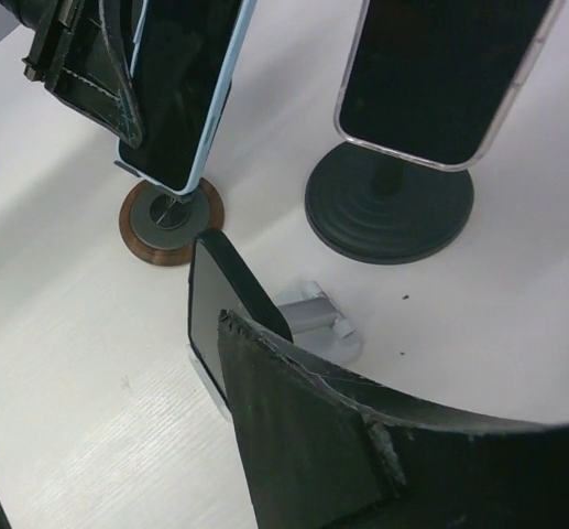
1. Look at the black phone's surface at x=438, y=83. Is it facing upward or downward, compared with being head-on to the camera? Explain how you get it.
Normal (right, down, forward): (-0.53, 0.44, -0.72)
Result: down
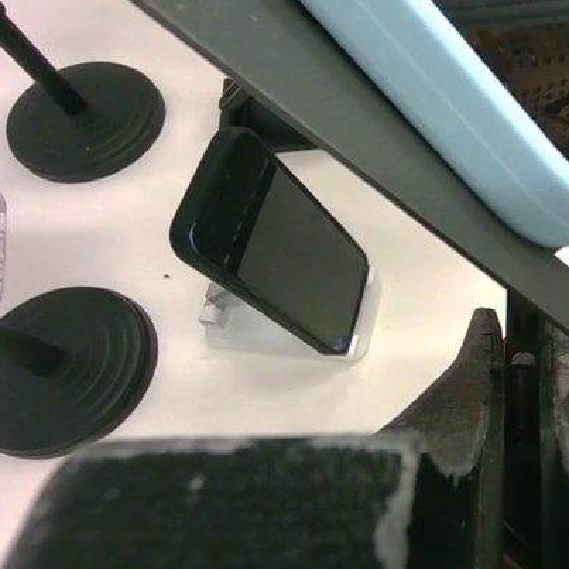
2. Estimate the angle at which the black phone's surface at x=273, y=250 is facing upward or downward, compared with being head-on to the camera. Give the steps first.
Normal (right, down, forward): (0.81, 0.01, -0.59)
Result: 1 degree up
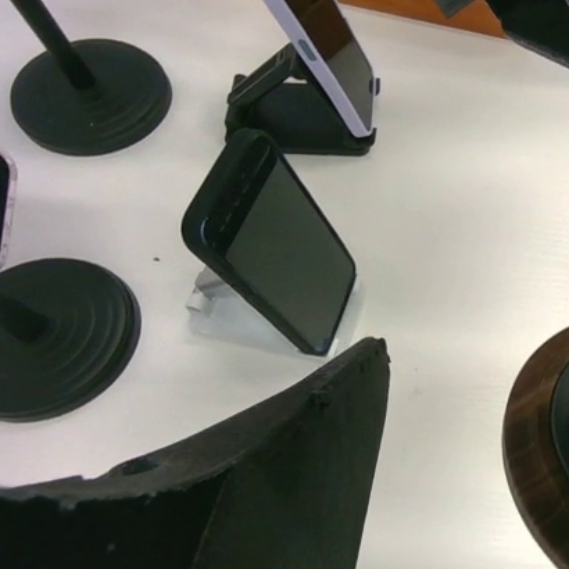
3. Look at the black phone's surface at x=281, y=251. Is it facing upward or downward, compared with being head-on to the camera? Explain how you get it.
Normal (right, down, forward): (0.83, 0.11, -0.54)
Result: down
